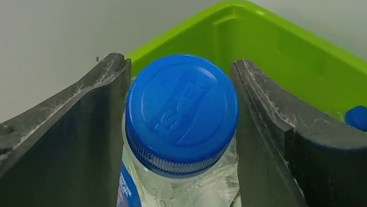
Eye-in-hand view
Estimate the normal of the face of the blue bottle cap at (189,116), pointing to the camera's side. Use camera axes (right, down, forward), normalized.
[0.03, -0.22, -0.98]
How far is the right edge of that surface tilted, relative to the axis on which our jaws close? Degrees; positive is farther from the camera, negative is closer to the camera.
2
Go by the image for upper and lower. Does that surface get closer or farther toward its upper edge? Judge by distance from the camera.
farther
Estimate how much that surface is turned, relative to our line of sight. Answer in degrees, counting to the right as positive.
3
